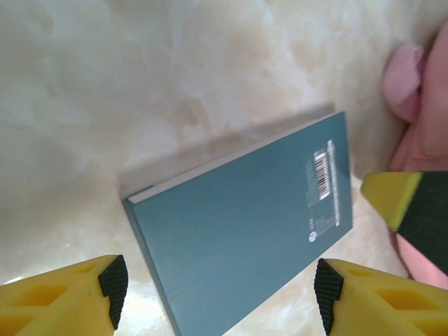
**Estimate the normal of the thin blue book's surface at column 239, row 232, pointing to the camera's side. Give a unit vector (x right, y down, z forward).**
(0.56, 0.13, -0.81)

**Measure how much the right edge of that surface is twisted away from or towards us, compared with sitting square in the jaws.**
34° away from us

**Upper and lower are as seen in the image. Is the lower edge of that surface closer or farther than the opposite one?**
farther

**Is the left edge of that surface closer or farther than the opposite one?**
closer

